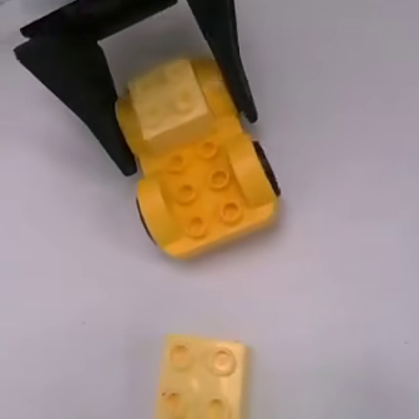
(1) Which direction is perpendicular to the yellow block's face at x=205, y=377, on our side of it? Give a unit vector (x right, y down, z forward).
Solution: (-0.18, -0.27, -0.95)
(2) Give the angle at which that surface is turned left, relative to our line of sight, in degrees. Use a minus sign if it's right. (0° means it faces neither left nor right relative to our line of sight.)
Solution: 11
